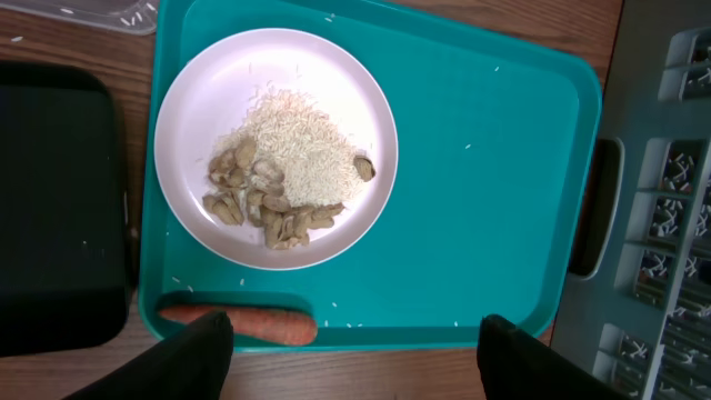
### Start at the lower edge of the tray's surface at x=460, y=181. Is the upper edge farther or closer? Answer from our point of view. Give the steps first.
Normal (right, down, forward): x=0.30, y=0.16, z=-0.94
Result: Closer

